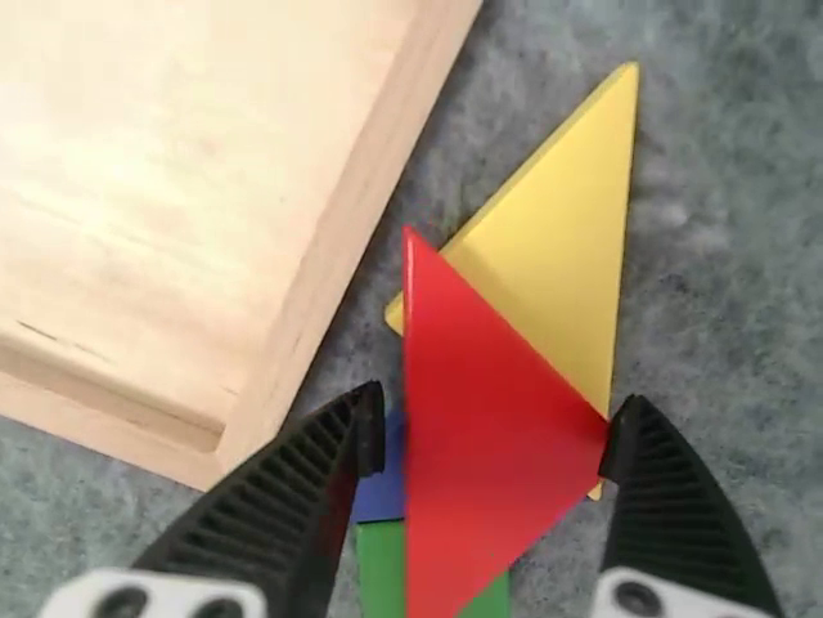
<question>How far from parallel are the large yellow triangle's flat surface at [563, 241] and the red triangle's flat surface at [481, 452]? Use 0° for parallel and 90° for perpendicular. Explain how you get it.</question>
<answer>Normal (right, down, forward): [0.05, 0.28, -0.96]
Other normal: [0.06, 0.32, -0.95]
Result: 3°</answer>
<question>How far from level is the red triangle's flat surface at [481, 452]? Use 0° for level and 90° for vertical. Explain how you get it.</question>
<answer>Normal (right, down, forward): [0.06, 0.32, -0.95]
Up: [0.04, 0.27, -0.96]
Result: 3°</answer>
